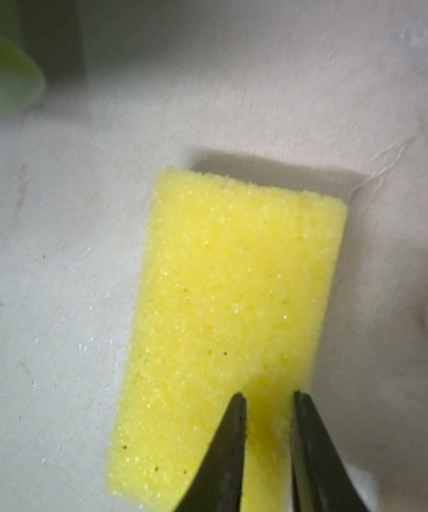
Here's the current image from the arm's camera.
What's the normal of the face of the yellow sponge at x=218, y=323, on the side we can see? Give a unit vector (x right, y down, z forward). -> [-0.35, -0.02, -0.94]
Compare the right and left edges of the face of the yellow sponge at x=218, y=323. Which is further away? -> Left.
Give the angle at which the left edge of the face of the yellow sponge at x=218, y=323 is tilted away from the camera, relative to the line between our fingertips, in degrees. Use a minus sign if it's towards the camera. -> 9
